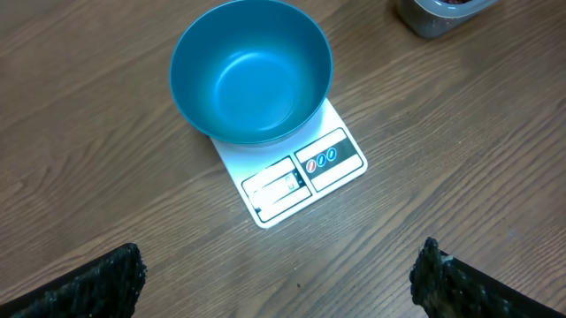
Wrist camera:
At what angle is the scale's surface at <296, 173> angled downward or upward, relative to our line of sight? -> 8° upward
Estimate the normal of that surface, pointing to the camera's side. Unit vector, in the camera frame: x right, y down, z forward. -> [-0.02, -0.19, -0.98]
